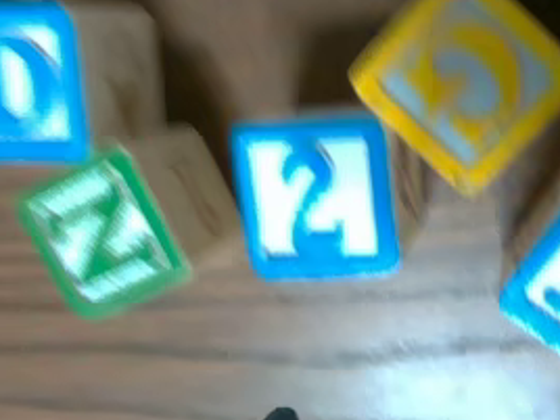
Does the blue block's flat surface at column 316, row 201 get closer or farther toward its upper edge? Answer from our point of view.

Closer.

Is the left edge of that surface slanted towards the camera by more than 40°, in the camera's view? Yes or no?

No.

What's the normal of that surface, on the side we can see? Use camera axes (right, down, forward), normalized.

[-0.35, 0.22, -0.91]

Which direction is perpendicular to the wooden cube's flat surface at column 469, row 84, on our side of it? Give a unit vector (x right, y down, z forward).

[-0.34, 0.23, -0.91]

